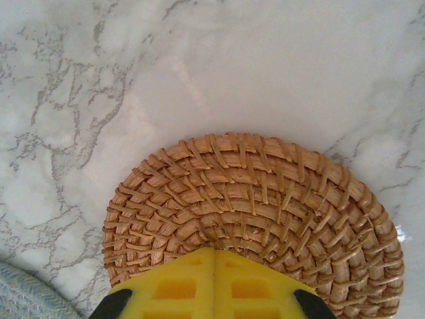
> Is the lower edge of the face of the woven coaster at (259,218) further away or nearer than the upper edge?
Further away.
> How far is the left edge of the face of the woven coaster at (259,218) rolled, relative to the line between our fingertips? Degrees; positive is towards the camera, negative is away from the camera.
-12
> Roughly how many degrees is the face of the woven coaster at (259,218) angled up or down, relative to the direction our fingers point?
Up by 8°.
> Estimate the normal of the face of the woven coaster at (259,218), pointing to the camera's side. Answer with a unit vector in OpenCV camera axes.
(-0.22, 0.28, -0.94)
